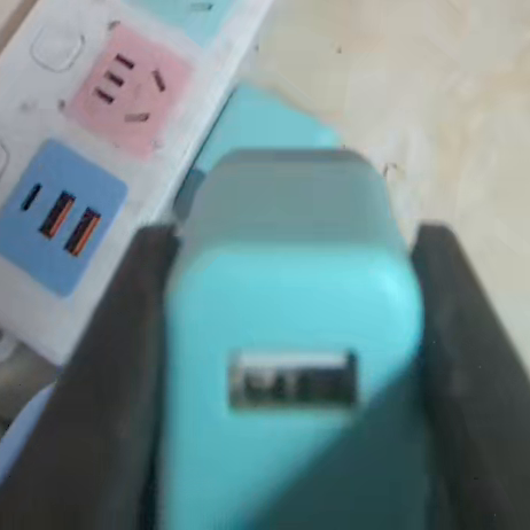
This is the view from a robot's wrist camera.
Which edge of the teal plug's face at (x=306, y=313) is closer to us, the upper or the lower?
upper
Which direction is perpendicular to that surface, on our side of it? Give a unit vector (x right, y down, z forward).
[-0.01, 0.35, -0.94]
